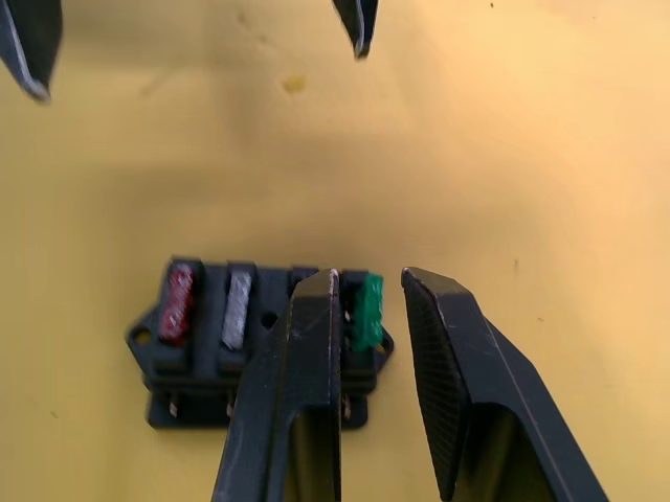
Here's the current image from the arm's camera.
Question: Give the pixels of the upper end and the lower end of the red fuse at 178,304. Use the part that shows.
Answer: 185,264 and 171,345

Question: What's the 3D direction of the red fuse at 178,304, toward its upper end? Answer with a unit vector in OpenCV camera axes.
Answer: x=-0.05, y=-0.83, z=0.55

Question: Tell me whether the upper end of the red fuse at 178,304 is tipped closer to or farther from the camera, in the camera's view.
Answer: farther

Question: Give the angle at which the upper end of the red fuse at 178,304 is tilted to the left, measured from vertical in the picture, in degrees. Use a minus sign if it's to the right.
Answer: -10

